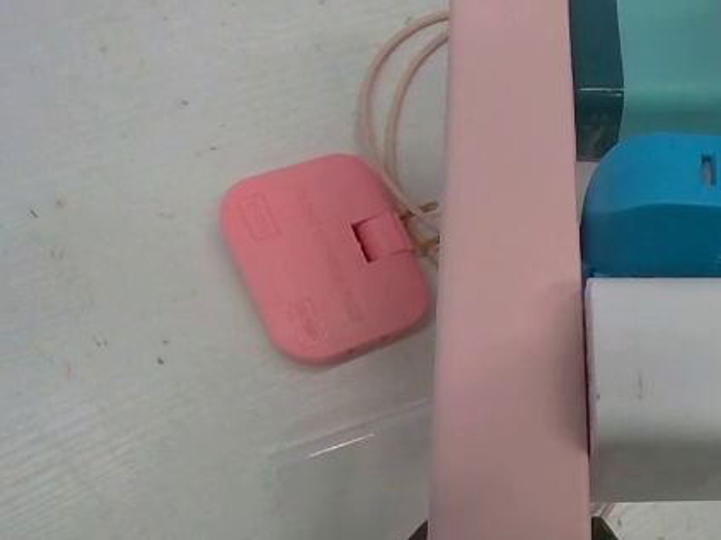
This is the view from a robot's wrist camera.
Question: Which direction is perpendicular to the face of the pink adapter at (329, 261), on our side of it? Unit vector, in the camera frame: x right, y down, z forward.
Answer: x=0.09, y=-0.29, z=-0.95

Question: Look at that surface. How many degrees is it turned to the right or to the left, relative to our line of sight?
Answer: to the right by 3°

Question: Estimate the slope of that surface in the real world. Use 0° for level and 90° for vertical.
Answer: 2°

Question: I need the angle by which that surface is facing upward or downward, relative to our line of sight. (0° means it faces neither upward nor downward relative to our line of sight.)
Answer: upward by 17°

